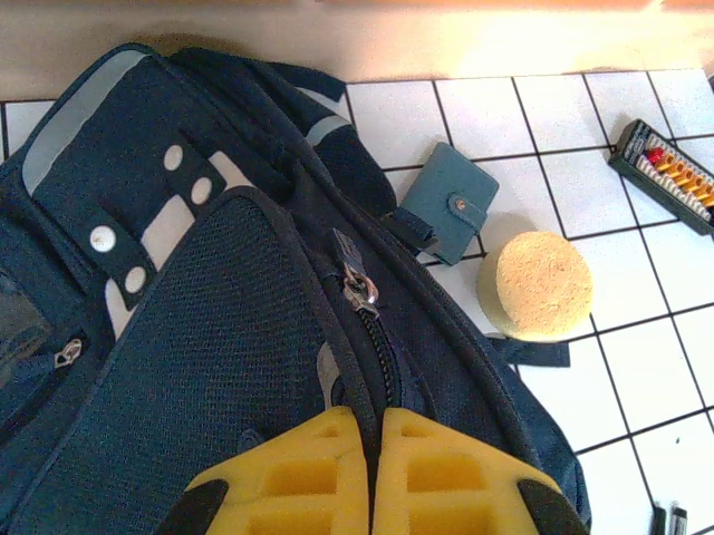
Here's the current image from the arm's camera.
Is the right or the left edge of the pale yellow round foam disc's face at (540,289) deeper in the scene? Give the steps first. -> Normal (right, down, forward): [0.19, -0.23, -0.95]
Result: right
